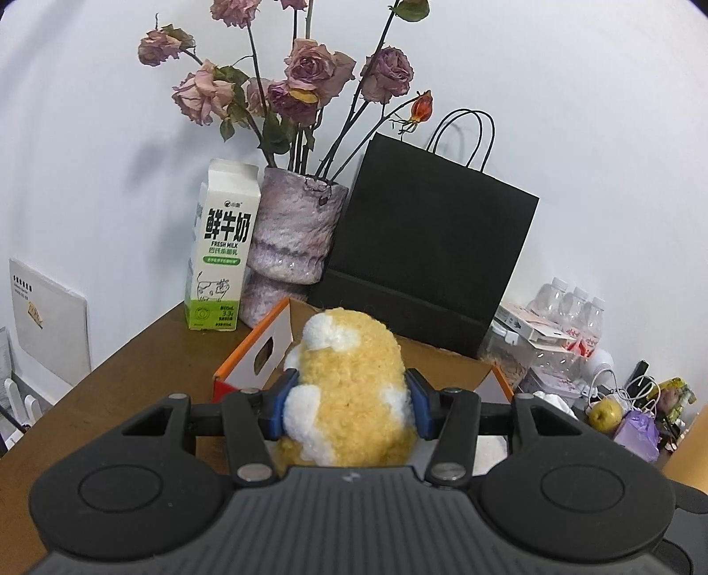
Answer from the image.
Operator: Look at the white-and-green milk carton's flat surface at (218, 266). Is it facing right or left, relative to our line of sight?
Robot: right
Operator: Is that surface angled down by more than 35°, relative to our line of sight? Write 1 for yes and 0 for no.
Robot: 0
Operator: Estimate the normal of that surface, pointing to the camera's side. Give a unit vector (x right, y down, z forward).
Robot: [0.52, 0.40, -0.75]
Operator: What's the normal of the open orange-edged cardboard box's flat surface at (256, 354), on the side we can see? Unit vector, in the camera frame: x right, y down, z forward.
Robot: [1.00, 0.06, -0.08]
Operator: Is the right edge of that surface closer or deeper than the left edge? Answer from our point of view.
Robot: deeper
